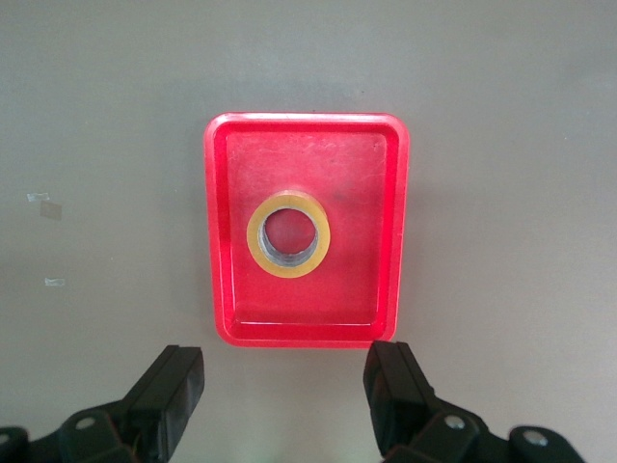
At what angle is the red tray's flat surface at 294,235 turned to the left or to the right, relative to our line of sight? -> 3° left
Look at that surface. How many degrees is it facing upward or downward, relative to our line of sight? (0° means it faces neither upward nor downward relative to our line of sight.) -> 15° down
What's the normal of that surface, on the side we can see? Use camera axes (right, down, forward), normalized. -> (-0.02, 0.25, -0.97)
